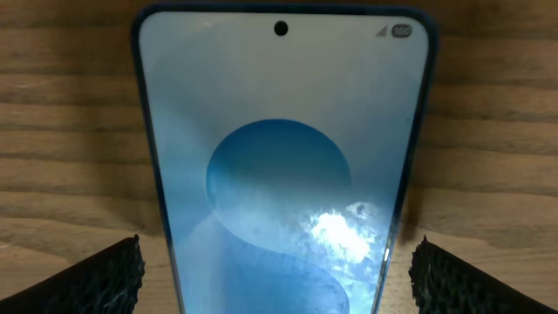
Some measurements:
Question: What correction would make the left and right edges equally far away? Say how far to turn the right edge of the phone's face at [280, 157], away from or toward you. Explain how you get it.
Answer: Normal (right, down, forward): (-0.02, 0.41, -0.91)
Result: Turn it 1 degree away from me.

